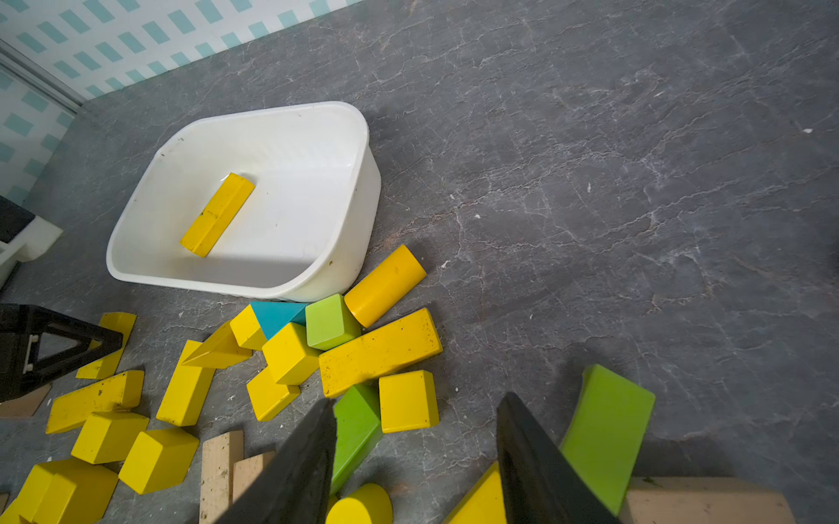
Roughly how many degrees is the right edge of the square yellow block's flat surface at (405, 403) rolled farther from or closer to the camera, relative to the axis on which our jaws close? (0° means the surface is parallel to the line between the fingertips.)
16 degrees closer to the camera

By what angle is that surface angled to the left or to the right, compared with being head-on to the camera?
18 degrees to the left

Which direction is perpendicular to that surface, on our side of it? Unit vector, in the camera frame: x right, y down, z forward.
(-0.26, -0.41, -0.87)

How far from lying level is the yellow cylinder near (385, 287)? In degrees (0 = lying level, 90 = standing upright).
2 degrees

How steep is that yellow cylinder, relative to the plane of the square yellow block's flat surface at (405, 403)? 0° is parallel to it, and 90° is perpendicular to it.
3 degrees

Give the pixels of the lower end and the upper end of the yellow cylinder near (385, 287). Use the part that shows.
(355, 317) and (415, 257)

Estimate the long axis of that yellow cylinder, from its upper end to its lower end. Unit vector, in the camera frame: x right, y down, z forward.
(-0.73, 0.68, -0.05)

